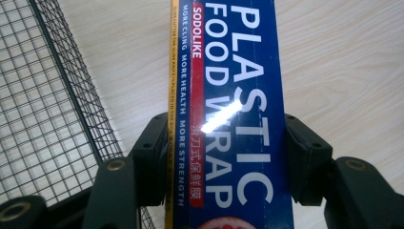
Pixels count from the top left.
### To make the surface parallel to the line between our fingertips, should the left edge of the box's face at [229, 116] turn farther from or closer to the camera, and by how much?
turn it farther from the camera by 7 degrees

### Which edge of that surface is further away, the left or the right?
right

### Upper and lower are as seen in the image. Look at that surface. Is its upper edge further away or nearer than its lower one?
further away

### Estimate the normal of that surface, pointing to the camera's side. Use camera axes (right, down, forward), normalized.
x=0.12, y=-0.23, z=-0.96

